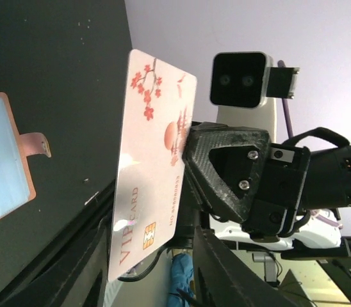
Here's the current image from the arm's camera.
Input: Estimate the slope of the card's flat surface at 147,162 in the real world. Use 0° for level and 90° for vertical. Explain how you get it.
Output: Normal (right, down, forward): (0.87, 0.21, -0.45)
Up: (0.98, -0.08, -0.18)
Result: 24 degrees
